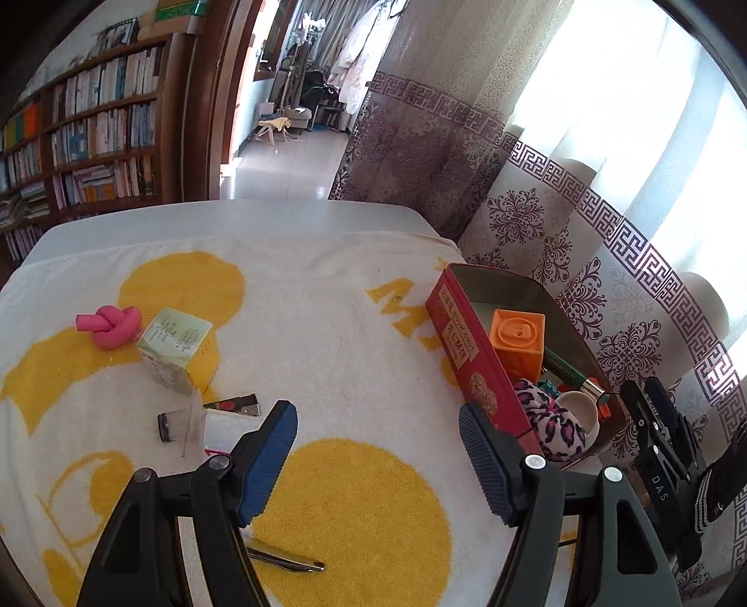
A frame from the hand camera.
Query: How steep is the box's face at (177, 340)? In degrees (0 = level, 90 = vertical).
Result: 1 degree
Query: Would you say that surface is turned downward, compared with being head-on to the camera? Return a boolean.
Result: False
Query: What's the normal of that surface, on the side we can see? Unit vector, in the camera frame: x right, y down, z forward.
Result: [0.28, -0.71, -0.65]
